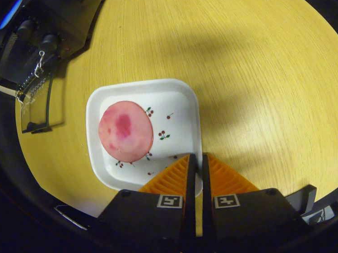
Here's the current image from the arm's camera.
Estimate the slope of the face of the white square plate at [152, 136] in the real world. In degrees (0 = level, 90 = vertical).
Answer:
4 degrees
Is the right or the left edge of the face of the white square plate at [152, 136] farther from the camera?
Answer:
the left edge
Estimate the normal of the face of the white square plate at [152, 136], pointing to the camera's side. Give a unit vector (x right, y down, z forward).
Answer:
[-0.27, 0.04, -0.96]
